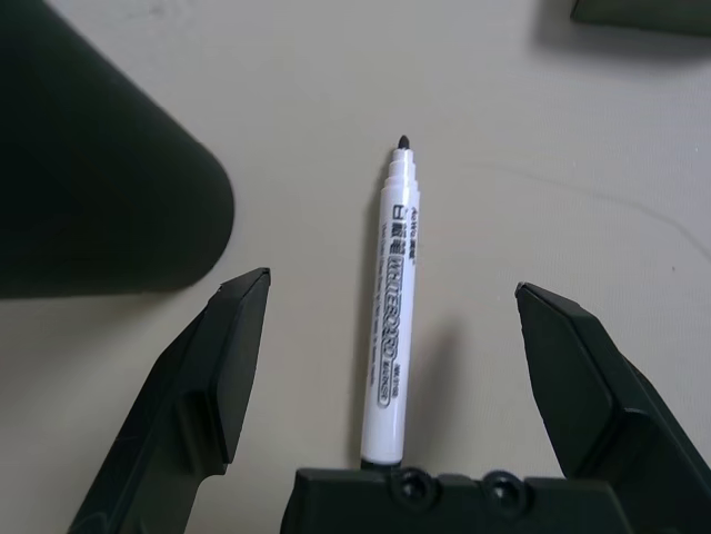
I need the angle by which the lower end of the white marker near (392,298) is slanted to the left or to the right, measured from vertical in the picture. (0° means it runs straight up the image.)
to the left by 5°
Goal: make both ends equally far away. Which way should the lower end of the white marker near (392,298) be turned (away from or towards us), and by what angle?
turn it away from us by 3°
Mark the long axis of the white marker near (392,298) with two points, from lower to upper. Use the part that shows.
(377,467) and (407,136)
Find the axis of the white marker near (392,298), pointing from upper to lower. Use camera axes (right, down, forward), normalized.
[-0.10, 0.99, -0.10]
